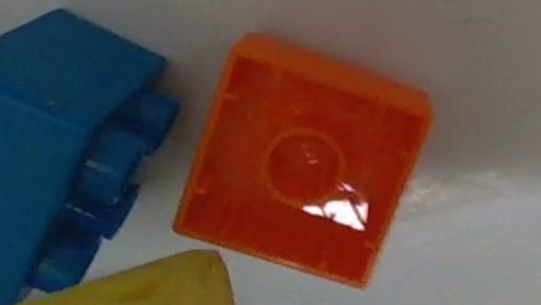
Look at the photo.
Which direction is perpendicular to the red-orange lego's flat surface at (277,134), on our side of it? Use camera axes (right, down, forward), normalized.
[-0.12, 0.36, -0.93]
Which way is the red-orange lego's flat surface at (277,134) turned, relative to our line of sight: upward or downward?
down
